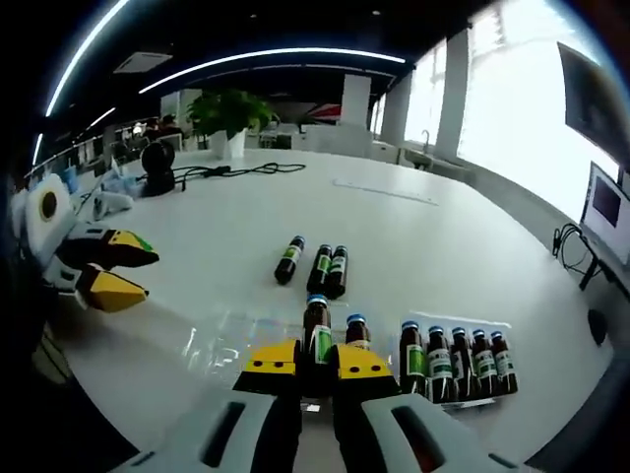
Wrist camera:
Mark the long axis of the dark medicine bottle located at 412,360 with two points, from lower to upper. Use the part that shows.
413,398 and 409,321
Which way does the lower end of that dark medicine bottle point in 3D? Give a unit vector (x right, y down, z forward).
[-0.25, 0.45, -0.86]
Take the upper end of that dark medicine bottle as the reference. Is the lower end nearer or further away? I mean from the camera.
Nearer.
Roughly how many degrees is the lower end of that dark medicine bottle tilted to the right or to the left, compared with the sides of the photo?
To the right by 3 deg.
